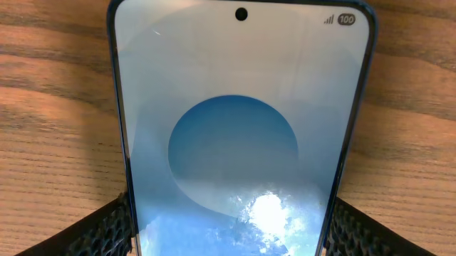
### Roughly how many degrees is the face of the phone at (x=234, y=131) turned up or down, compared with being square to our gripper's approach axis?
up by 7°

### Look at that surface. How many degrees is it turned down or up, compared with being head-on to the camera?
down by 20°

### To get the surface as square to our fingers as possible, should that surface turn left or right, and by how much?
0°

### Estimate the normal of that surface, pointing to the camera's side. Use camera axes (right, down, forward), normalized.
[-0.02, 0.33, -0.94]

